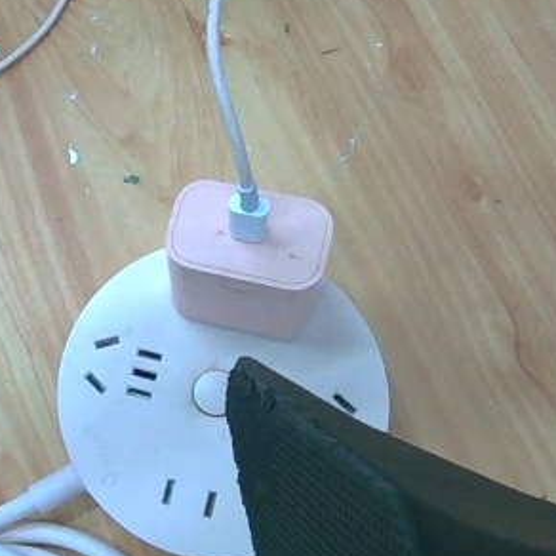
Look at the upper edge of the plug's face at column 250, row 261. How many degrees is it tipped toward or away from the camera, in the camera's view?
away from the camera by 20°
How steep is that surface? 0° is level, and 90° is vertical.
4°
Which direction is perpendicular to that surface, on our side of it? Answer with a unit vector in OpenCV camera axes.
(0.07, -0.32, -0.94)
